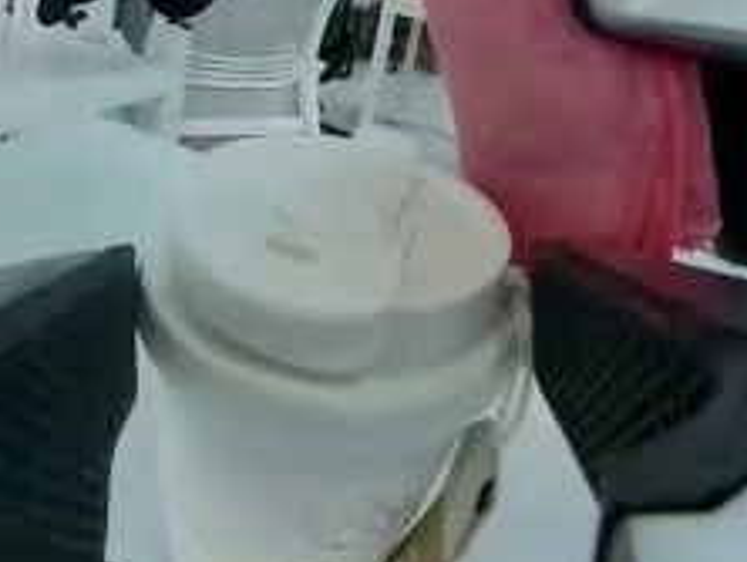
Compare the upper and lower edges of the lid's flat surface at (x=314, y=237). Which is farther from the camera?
Upper
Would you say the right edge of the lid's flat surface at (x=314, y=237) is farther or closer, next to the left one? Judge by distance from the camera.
Farther
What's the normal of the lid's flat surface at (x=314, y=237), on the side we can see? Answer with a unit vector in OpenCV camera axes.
x=0.19, y=-0.73, z=-0.66
